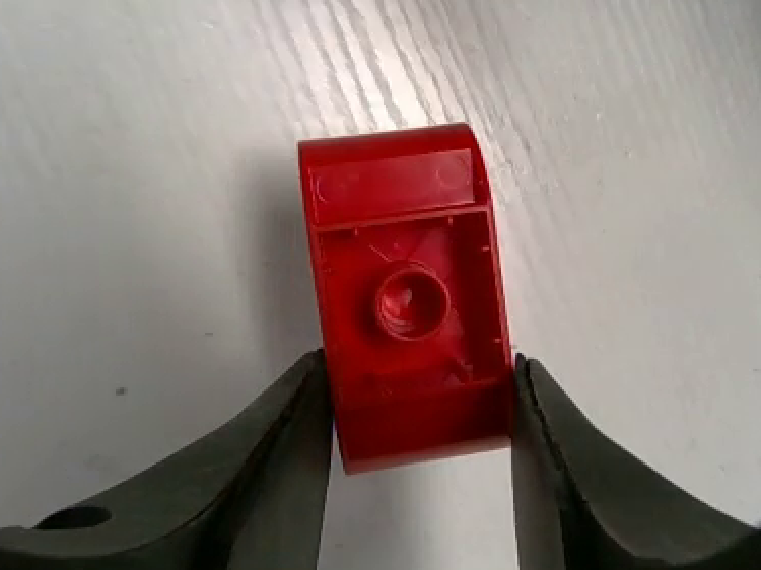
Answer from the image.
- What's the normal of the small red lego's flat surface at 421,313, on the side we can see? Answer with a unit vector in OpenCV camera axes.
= x=0.07, y=0.10, z=-0.99
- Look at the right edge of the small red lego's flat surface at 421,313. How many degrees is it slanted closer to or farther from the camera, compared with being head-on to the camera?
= farther by 7 degrees
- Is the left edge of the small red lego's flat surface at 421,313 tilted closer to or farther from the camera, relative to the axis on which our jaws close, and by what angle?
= closer by 9 degrees
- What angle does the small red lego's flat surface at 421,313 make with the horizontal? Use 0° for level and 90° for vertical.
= 6 degrees
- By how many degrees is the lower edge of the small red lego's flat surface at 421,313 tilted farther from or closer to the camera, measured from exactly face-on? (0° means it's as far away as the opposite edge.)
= farther by 8 degrees
